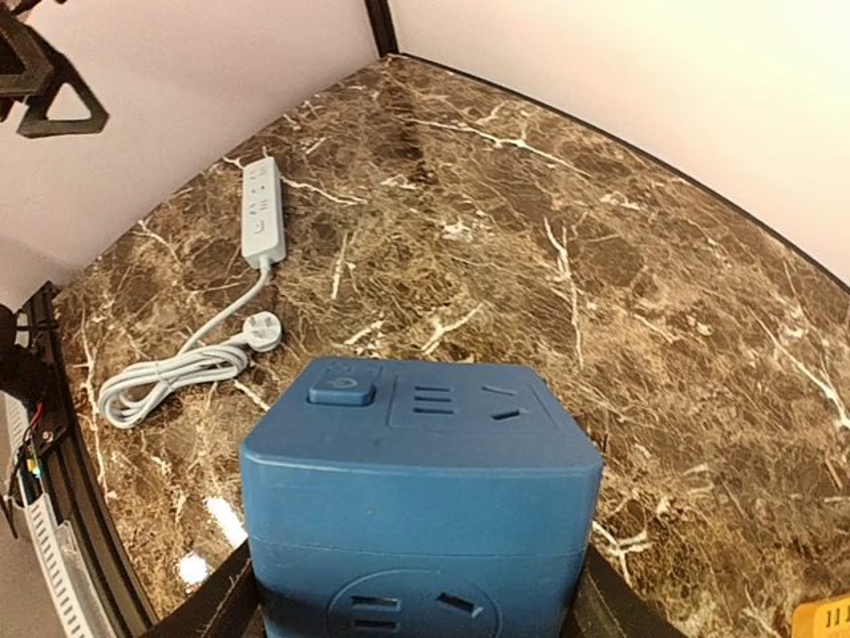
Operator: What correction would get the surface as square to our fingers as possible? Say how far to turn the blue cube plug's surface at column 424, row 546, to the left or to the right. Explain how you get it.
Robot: Normal (right, down, forward): [0.01, 0.18, -0.98]
Fingers: [-0.02, -0.43, 0.90]
Result: Turn it to the right by 1 degree.
